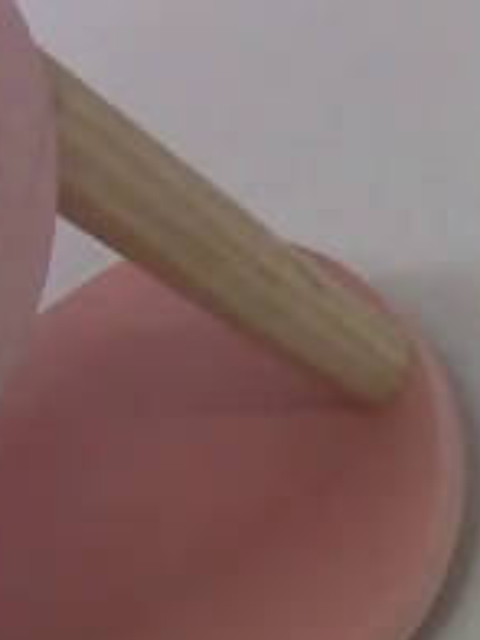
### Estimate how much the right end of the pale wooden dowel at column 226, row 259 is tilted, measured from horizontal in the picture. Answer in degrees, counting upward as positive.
-36

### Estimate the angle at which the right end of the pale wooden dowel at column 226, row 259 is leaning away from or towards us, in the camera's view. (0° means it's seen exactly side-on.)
43 deg away from us

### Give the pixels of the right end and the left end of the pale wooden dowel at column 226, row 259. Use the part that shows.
column 401, row 385 and column 13, row 105

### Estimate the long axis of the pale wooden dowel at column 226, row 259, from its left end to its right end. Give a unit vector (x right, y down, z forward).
x=0.59, y=0.40, z=0.70

